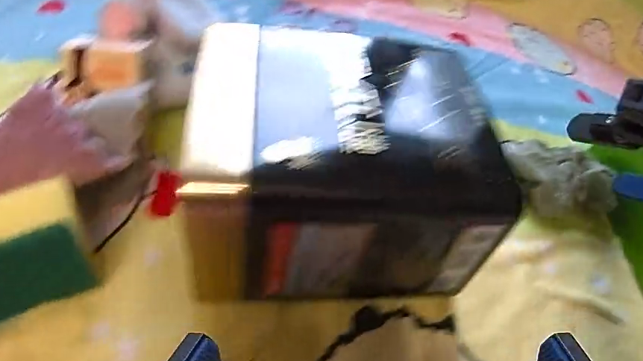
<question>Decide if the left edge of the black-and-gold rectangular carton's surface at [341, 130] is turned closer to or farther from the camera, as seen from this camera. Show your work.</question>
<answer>Normal (right, down, forward): x=0.16, y=-0.63, z=-0.76
Result: Closer.</answer>
